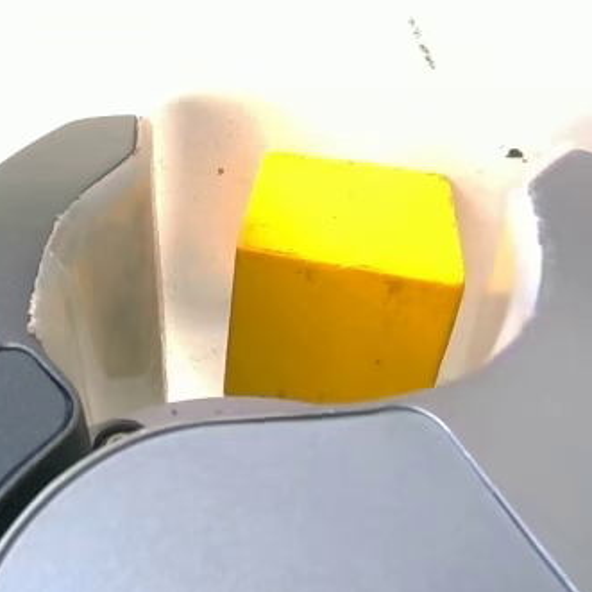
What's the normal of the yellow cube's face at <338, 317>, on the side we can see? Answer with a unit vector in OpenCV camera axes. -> [-0.10, 0.55, -0.83]
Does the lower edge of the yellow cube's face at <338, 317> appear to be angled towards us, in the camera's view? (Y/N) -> N
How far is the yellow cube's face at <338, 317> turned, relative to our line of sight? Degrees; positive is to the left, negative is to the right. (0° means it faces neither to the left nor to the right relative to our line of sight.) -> 3
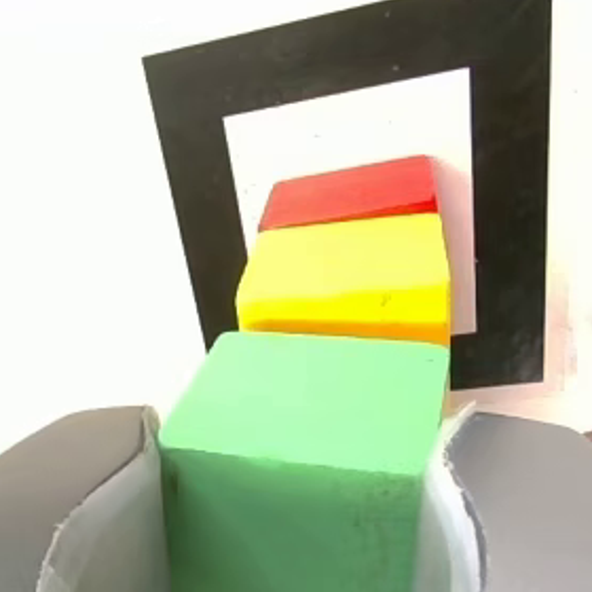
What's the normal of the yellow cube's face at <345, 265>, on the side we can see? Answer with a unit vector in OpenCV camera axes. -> [-0.09, -0.91, -0.41]
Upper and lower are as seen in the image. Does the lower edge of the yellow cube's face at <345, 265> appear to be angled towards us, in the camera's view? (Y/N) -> Y
